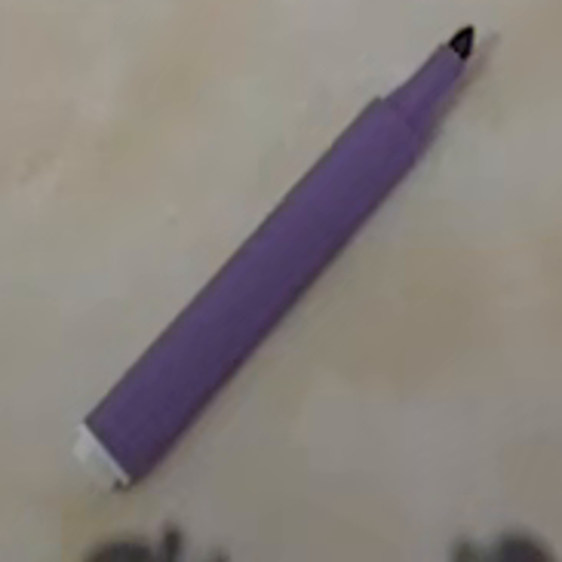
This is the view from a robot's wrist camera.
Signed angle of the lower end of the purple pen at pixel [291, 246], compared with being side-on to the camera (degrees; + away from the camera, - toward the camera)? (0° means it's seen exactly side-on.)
-6
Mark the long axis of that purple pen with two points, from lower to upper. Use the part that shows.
[92, 469] and [478, 36]
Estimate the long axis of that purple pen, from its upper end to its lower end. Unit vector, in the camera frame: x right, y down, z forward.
[-0.71, 0.70, -0.09]
